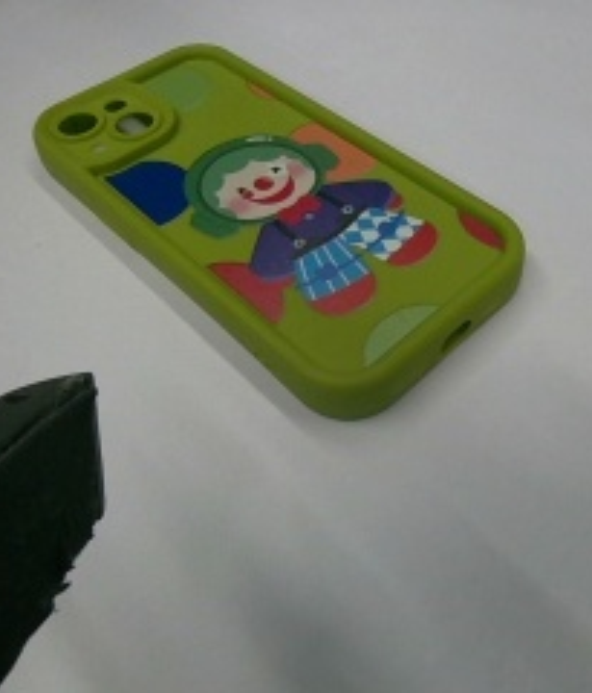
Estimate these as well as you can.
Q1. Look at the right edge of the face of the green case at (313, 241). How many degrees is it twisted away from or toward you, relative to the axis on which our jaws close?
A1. 2° toward

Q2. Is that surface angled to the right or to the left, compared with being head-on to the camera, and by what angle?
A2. 5° left

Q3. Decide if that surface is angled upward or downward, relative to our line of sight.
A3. Up

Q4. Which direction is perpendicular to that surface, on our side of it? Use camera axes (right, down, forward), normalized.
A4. [-0.09, -0.58, -0.81]

